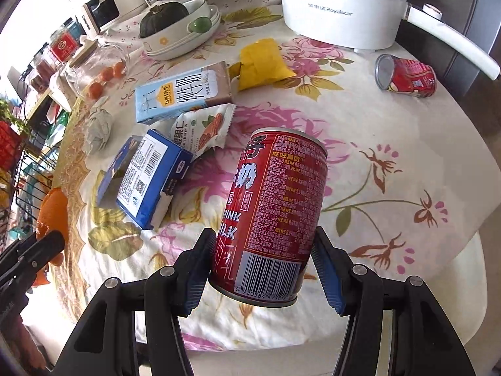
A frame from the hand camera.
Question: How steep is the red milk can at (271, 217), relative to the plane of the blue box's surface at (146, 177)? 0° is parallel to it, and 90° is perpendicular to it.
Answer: 9°

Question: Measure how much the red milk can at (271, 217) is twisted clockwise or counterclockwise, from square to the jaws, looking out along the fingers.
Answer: 15° clockwise

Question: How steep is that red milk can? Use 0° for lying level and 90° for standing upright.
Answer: 7°

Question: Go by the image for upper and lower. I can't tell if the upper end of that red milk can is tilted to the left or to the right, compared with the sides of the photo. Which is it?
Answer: to the right

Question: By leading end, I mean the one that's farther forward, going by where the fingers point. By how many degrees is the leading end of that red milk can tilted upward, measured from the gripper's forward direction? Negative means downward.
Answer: 61

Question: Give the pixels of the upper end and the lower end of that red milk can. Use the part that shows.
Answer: (291, 129) and (249, 304)

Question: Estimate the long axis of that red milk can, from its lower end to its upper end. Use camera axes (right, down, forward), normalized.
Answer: x=0.25, y=-0.95, z=0.19

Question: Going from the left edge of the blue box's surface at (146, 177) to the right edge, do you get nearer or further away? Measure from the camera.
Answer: nearer

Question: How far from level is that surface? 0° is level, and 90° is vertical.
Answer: 15°

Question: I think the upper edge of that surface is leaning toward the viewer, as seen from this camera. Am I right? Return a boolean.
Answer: false

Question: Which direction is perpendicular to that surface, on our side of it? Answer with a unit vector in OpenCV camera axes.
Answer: x=-0.23, y=-0.10, z=-0.97

